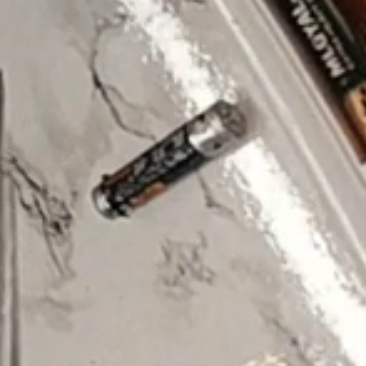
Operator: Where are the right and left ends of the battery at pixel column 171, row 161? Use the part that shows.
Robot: column 243, row 111 and column 98, row 210
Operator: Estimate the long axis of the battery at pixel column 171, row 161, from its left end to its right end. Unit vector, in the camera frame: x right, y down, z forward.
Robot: [0.74, -0.48, -0.46]
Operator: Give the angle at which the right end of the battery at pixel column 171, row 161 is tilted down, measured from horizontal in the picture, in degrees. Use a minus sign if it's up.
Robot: -34
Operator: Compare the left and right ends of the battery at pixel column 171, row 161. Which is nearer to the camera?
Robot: the right end
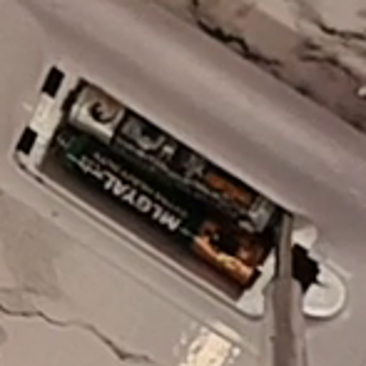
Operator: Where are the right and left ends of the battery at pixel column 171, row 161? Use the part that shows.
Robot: column 272, row 222 and column 71, row 98
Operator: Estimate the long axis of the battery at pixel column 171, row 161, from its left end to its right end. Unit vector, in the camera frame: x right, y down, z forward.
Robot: [0.85, 0.52, -0.10]
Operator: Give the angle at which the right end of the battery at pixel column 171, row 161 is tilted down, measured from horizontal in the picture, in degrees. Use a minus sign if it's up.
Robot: 32
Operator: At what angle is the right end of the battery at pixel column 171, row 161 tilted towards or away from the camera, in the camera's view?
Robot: towards the camera by 7 degrees
